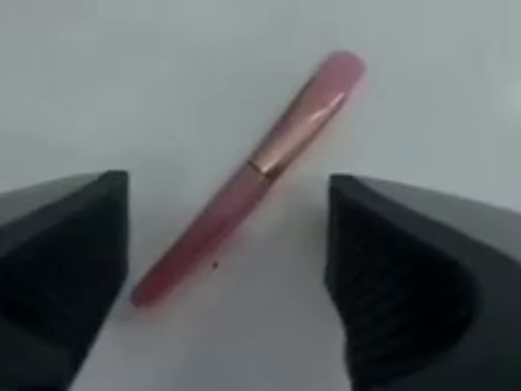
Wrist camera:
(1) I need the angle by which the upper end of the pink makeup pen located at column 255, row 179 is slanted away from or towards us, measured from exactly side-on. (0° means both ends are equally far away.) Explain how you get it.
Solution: Ends: upper column 356, row 55; lower column 136, row 304
Axis, lower to upper (right, down, forward): (0.65, -0.75, 0.08)
Result: away by 7 degrees
